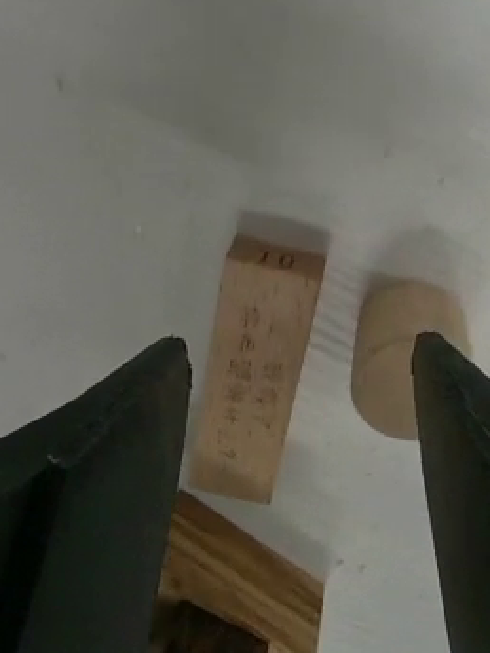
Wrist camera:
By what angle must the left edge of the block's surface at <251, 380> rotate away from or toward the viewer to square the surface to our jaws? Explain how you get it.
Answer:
Normal (right, down, forward): (-0.19, 0.49, -0.85)
Line between the fingertips: (0.99, -0.01, -0.12)
Result: Turn it 5 deg toward the viewer.
